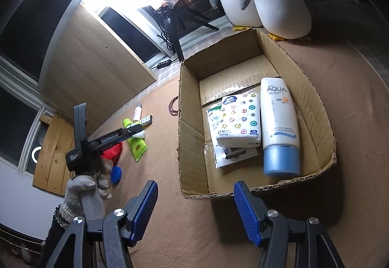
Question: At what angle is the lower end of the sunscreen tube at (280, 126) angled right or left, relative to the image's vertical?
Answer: Right by 5 degrees.

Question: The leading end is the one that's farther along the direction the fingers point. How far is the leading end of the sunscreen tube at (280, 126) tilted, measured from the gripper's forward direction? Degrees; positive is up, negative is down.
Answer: 54

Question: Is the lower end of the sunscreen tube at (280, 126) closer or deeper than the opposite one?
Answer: Closer.

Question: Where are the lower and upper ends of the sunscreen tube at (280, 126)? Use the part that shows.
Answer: (281, 176) and (272, 76)

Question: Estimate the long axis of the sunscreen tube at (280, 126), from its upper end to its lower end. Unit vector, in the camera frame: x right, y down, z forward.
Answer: (-0.18, 0.89, -0.41)

